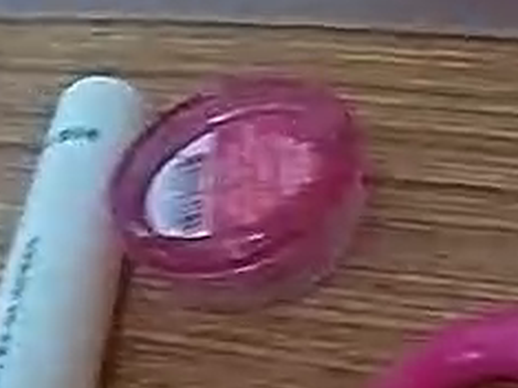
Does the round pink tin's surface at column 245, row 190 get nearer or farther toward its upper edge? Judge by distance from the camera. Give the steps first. Normal (right, down, forward): (-0.27, -0.69, -0.68)
Result: farther
